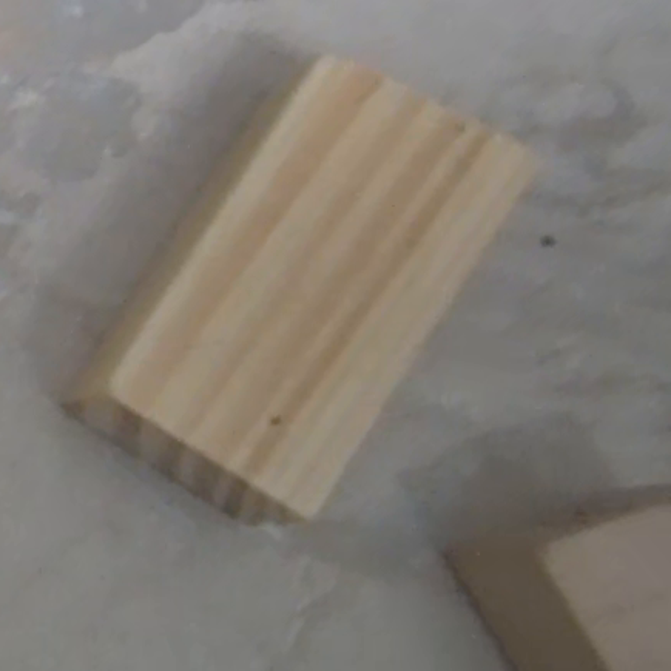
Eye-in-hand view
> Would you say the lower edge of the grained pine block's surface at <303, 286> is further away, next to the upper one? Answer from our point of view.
No.
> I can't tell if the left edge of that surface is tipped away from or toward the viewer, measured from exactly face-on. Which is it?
Toward.
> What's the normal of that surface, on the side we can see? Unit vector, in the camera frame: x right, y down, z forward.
(0.51, -0.21, -0.83)
